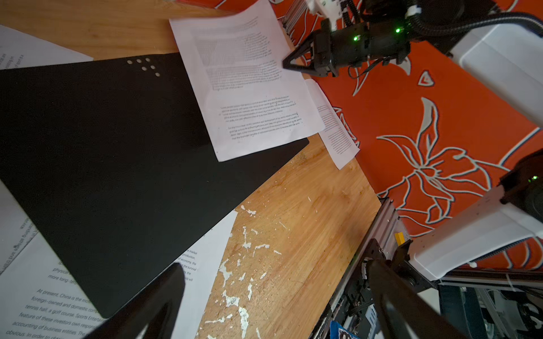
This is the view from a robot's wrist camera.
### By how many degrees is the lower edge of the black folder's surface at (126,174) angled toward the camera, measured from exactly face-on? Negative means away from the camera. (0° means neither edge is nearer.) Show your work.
Normal (right, down, forward): x=0.55, y=-0.33, z=-0.77
Result: 18

